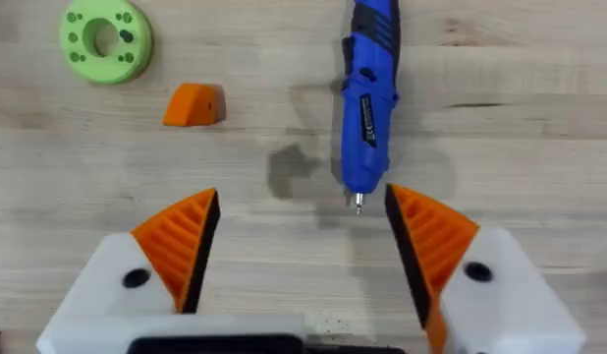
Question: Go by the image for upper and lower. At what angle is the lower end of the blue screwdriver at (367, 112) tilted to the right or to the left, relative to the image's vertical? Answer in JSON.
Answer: {"direction": "left", "degrees": 5}

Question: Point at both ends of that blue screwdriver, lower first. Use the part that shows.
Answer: (358, 213) and (378, 0)

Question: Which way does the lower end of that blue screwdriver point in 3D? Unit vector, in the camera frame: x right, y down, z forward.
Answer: (-0.07, 0.99, 0.13)

